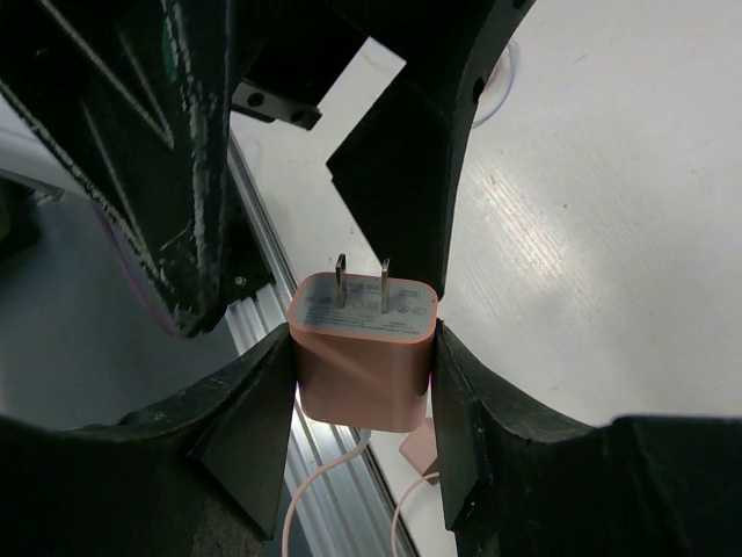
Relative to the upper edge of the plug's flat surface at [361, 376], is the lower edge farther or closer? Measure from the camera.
Farther.
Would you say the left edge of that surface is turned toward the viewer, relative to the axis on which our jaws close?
No.
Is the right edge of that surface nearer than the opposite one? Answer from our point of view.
Yes.
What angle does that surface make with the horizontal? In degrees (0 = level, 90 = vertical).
49 degrees.
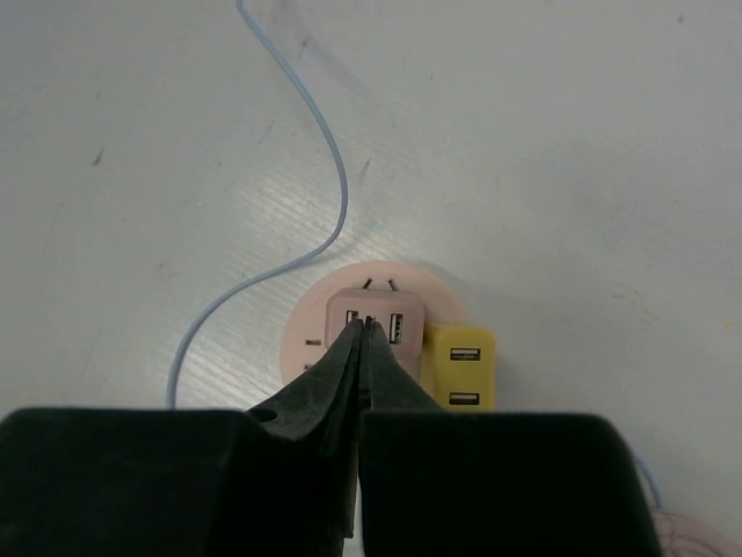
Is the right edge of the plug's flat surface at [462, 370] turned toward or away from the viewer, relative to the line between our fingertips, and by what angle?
0 degrees.
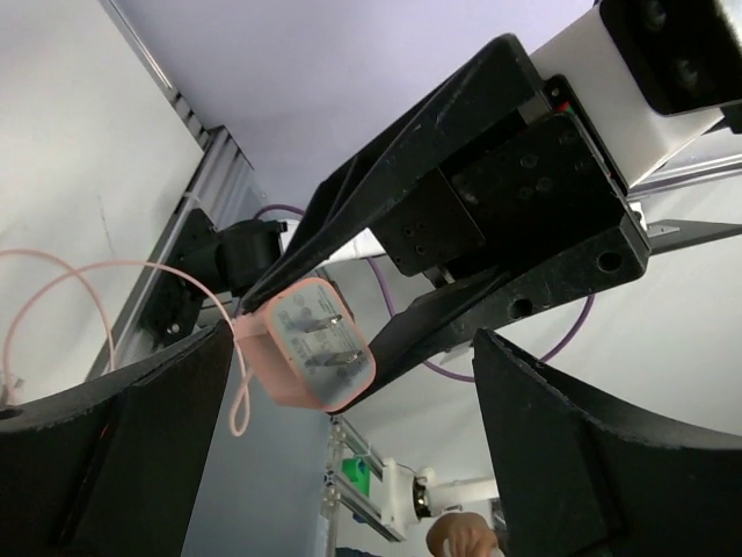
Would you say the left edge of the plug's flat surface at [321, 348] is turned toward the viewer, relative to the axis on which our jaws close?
Yes.
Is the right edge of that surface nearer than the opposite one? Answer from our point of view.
No.
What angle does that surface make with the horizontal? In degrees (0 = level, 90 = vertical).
44 degrees.
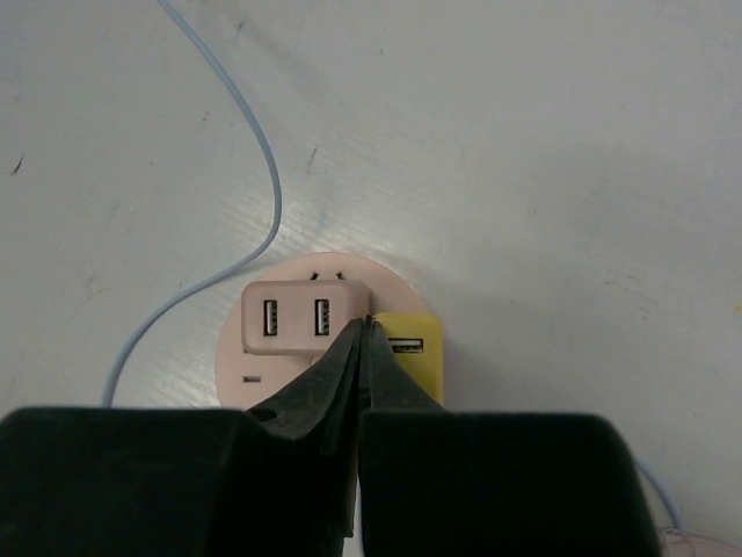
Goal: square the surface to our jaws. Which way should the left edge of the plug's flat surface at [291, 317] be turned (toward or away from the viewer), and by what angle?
Turn it toward the viewer by 5 degrees.
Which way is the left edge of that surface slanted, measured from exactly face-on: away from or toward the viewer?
Away from the viewer.
